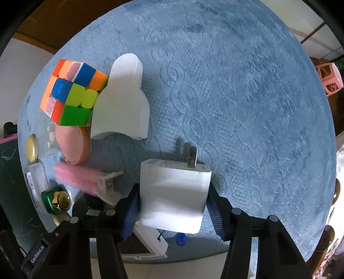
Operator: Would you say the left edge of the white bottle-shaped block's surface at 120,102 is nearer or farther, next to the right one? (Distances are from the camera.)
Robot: farther
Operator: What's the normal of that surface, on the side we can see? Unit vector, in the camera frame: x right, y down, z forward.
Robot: [-0.12, -0.01, -0.99]
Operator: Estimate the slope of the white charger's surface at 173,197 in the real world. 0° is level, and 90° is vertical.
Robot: 3 degrees
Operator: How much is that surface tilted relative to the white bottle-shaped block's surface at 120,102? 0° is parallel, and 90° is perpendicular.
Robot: 2 degrees
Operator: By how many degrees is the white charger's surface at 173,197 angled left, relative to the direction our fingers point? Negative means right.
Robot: 7
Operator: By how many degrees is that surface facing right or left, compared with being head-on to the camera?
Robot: left by 8 degrees
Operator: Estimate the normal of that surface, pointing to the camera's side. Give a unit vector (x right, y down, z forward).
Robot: [-0.14, -0.03, -0.99]
